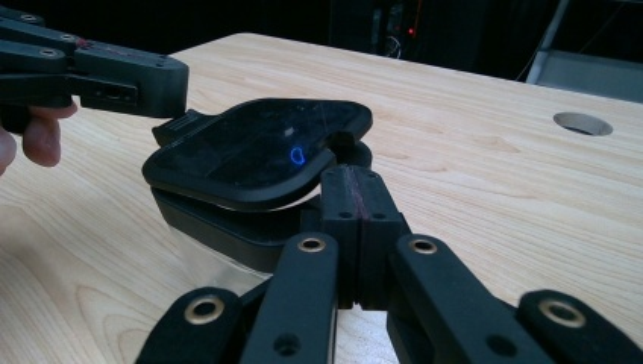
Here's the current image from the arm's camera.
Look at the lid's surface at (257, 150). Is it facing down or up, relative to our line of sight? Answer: up
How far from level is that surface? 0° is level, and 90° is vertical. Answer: 6°
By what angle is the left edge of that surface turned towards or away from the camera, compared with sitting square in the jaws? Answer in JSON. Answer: {"direction": "away", "degrees": 7}
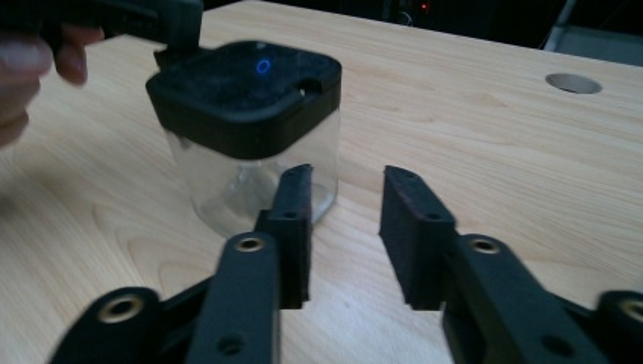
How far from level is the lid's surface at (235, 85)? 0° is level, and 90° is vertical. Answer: 3°
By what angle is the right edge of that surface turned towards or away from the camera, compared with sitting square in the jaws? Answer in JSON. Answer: {"direction": "towards", "degrees": 1}
